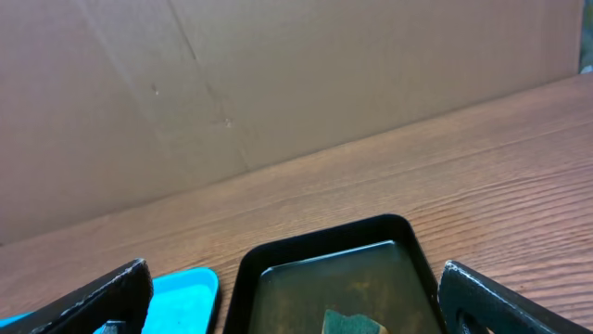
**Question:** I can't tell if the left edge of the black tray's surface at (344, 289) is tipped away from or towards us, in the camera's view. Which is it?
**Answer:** away from us

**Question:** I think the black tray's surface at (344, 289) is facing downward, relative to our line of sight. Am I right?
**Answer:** no

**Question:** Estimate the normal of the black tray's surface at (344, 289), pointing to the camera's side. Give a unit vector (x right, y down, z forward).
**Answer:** [-0.33, -0.84, -0.43]

